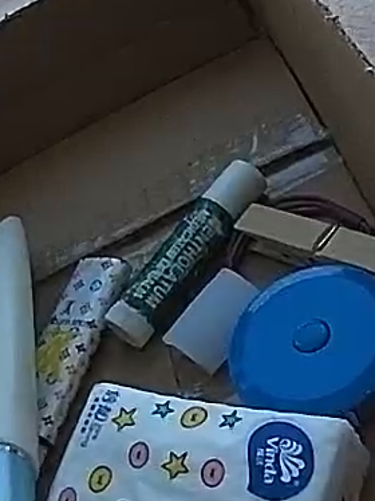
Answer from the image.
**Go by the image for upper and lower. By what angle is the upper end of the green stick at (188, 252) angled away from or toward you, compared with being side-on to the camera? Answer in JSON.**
{"direction": "away", "degrees": 16}

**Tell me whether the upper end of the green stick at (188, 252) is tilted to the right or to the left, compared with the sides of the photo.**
right

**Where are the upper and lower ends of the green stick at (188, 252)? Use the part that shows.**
(256, 165) and (121, 341)

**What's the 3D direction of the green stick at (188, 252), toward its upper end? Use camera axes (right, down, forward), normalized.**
[0.58, -0.76, 0.28]

